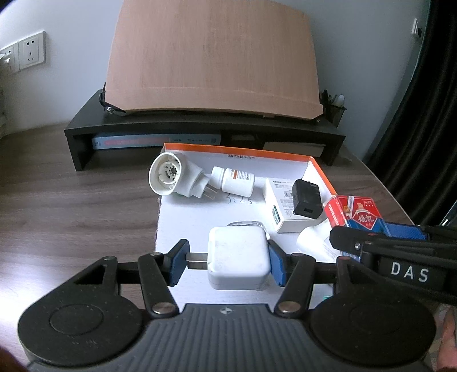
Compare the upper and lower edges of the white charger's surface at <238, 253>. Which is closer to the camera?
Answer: lower
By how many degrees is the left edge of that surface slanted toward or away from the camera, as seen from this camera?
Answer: 4° toward
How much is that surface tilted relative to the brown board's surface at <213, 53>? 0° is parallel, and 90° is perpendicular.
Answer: 58°
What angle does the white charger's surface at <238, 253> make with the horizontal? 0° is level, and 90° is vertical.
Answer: 8°
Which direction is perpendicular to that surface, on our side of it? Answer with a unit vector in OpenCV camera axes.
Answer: [0.02, -0.76, -0.65]
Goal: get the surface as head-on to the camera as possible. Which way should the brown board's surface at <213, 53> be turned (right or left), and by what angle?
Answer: turn it 15° left
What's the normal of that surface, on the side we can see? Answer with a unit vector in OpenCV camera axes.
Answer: [0.29, 0.12, -0.95]
